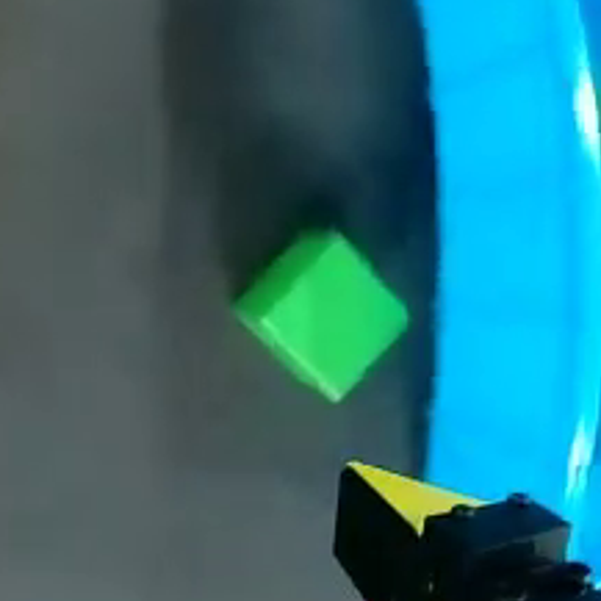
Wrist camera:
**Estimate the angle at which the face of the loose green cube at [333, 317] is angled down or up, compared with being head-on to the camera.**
7° down

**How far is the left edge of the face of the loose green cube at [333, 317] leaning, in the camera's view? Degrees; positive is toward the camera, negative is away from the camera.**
26

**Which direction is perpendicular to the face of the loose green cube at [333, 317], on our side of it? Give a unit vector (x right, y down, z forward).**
x=0.38, y=0.08, z=-0.92

